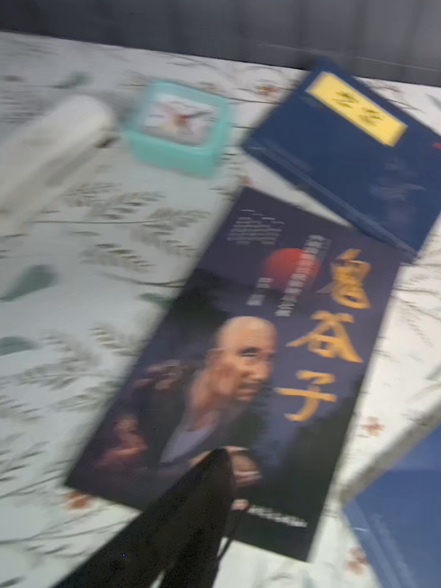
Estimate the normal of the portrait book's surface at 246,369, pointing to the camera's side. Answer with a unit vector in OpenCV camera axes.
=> (-0.16, -0.32, -0.93)
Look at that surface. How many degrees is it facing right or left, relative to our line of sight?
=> Left by 7°.
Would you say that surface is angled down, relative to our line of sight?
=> No.
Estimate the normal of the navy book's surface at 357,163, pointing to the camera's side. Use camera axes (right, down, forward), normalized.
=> (-0.18, -0.27, -0.95)
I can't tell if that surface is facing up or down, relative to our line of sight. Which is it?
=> Up.
